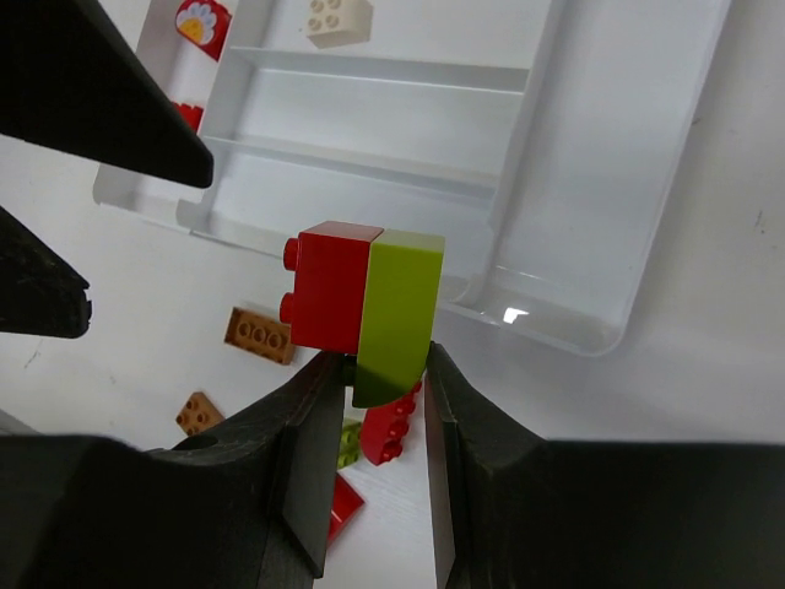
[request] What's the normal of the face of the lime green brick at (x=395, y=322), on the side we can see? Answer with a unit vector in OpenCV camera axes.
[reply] [-0.10, 0.24, -0.97]
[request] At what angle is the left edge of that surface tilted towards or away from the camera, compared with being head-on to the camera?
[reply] 5° away
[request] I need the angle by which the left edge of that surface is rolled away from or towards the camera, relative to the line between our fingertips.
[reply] 4° away
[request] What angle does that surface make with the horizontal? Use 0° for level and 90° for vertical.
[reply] 26°
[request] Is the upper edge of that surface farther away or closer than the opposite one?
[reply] closer
